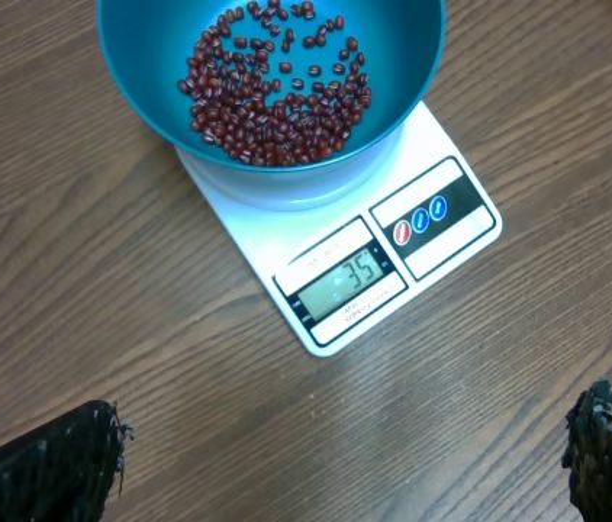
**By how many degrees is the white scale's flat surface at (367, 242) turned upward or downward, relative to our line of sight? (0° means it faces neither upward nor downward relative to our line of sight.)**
Up by 6 deg

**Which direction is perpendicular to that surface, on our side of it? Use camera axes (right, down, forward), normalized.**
x=0.03, y=-0.07, z=-1.00

